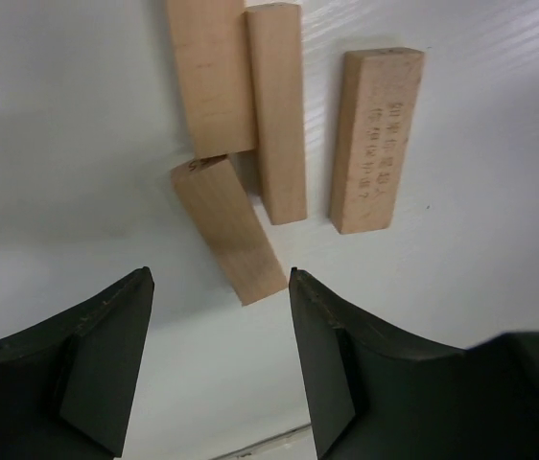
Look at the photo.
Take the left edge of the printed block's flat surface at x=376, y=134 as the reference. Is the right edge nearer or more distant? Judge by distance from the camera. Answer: More distant.
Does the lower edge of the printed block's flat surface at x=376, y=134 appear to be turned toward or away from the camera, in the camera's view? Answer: Away.
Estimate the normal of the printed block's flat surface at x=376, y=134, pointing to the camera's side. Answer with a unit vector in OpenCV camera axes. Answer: x=0.22, y=0.54, z=-0.81
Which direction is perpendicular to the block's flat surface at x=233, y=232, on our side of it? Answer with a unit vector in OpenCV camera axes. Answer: x=0.22, y=0.55, z=-0.81
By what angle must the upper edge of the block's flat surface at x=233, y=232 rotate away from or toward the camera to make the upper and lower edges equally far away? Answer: Turn it 34 degrees away from the camera.
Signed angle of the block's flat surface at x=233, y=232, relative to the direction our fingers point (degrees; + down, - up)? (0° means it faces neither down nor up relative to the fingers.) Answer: -16
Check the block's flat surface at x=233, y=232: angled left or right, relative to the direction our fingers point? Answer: Right.
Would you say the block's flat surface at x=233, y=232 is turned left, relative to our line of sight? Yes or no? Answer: No.
